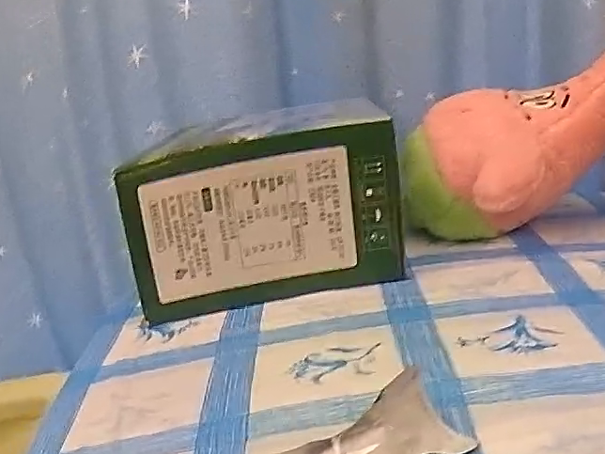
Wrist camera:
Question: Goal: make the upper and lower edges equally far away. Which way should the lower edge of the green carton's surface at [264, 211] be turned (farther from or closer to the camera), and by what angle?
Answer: Turn it 11 deg closer to the camera

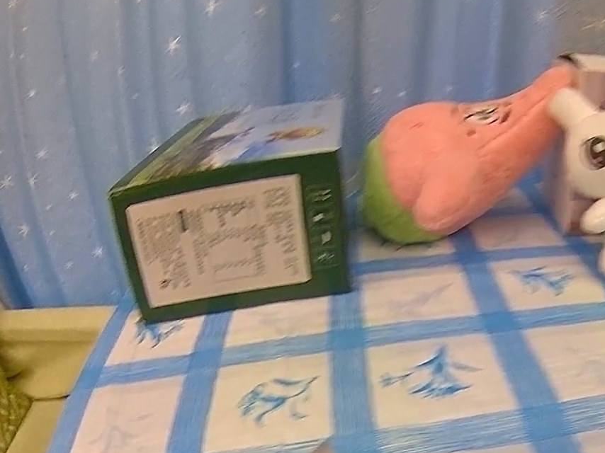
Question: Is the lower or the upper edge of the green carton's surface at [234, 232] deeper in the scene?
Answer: Lower

